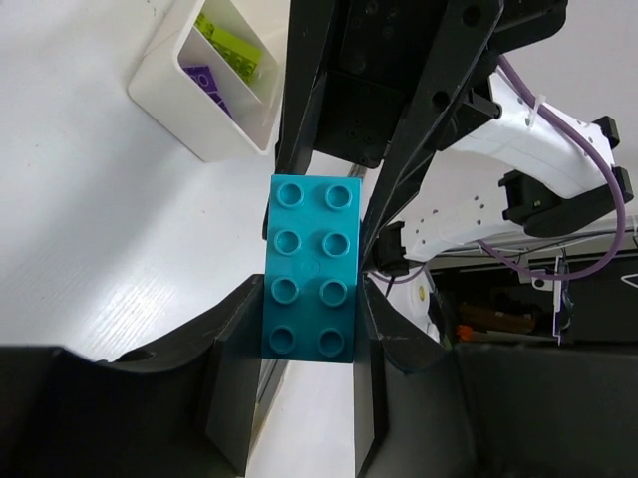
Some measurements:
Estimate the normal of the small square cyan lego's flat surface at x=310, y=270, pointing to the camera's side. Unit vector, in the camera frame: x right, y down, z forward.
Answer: x=-0.04, y=-0.05, z=-1.00
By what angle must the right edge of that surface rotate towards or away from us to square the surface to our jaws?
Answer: Turn it 2° away from us.
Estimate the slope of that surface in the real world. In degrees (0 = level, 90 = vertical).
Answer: 60°.
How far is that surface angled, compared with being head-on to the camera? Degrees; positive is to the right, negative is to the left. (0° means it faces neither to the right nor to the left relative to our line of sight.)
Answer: -4
